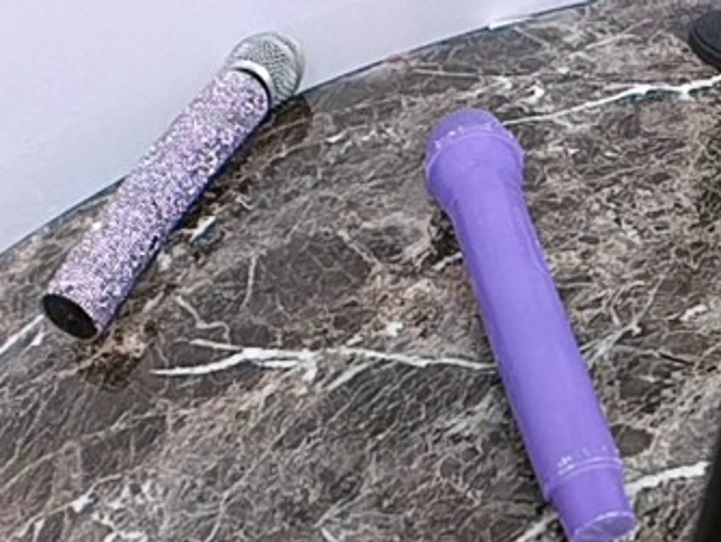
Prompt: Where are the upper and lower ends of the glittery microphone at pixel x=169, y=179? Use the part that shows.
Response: x=294, y=43 and x=61, y=329

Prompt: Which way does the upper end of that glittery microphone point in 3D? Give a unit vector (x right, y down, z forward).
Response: [0.36, -0.68, 0.64]

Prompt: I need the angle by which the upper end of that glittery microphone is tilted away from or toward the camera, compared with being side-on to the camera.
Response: away by 40 deg

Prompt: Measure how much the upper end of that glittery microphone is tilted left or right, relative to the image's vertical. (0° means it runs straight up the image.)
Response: right by 39 deg

